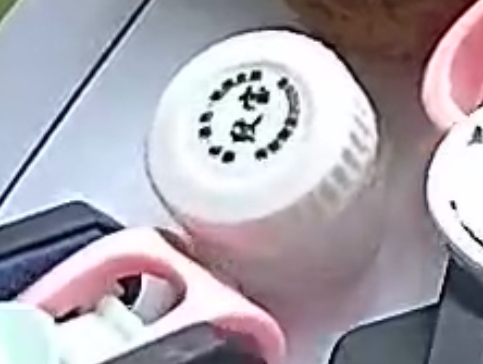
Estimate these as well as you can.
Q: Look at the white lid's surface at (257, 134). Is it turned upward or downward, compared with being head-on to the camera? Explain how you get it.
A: Normal (right, down, forward): x=-0.37, y=-0.46, z=-0.81
Result: up
